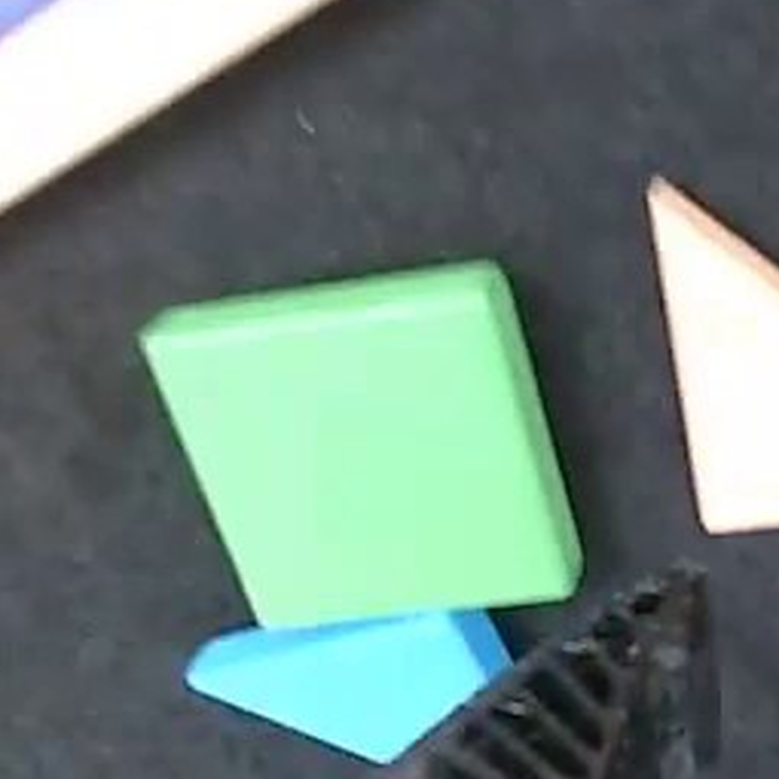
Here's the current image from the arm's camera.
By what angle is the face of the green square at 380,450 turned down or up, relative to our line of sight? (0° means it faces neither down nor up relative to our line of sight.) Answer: 26° down.
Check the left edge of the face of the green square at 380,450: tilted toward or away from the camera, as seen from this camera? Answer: Away.
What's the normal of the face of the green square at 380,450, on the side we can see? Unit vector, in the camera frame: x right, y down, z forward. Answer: (-0.30, 0.39, -0.87)
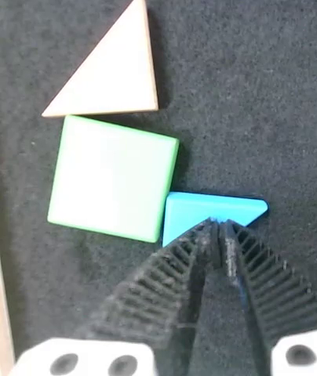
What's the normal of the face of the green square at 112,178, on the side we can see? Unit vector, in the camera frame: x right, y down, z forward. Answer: (-0.25, 0.10, -0.96)
